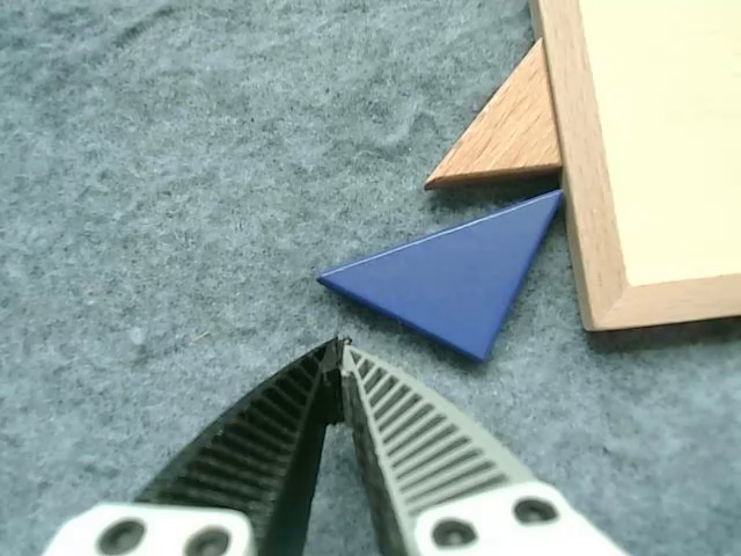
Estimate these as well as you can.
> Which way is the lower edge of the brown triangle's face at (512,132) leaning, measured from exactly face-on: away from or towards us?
towards us
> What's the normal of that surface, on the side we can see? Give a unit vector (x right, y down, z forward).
(-0.05, -0.11, -0.99)
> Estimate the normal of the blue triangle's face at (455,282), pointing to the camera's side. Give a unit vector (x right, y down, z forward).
(-0.10, -0.14, -0.98)
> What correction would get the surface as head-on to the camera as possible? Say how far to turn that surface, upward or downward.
turn it downward by 8 degrees
